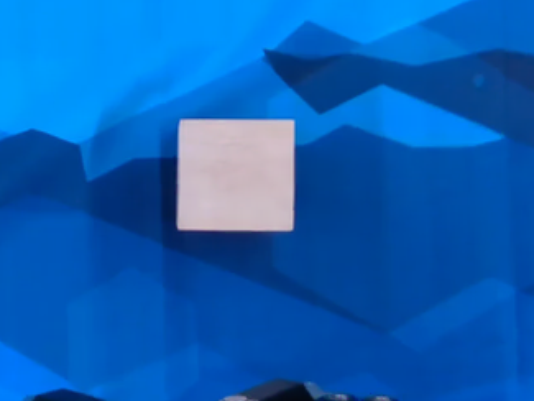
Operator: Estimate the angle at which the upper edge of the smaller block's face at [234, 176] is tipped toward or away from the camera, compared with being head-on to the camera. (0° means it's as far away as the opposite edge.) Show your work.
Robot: Normal (right, down, forward): (0.06, 0.04, -1.00)
Result: 0 deg
